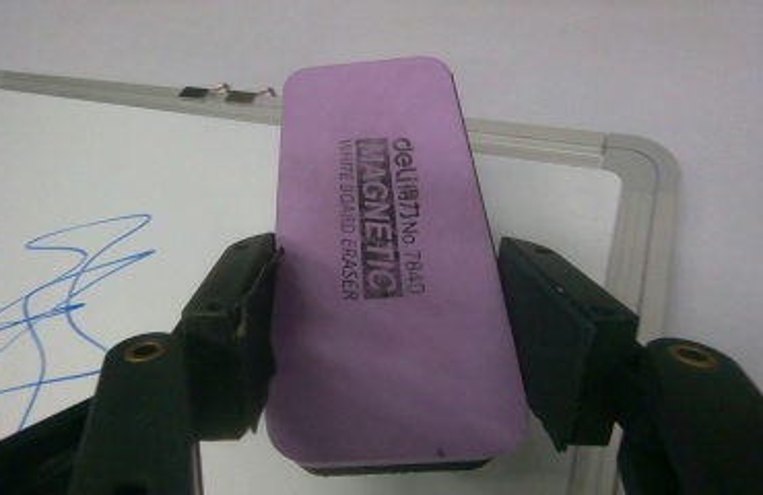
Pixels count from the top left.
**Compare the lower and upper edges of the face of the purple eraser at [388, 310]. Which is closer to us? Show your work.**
Normal (right, down, forward): (-0.01, -0.38, -0.93)
Result: lower

